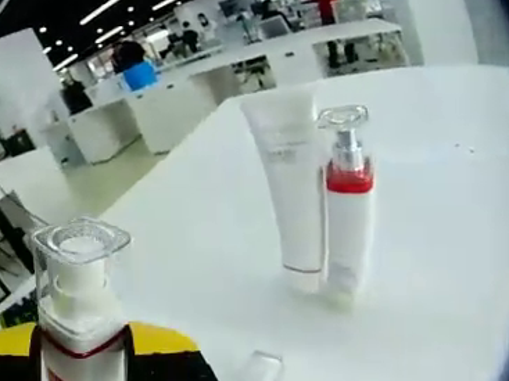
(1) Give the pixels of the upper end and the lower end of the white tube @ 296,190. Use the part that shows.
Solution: 273,89 and 303,293
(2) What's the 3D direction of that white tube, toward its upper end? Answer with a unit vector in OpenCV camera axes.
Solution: [-0.21, -0.87, -0.45]
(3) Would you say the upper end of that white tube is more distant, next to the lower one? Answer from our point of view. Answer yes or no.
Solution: No.
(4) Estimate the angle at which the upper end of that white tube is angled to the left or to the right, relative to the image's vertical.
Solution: 8 degrees left.
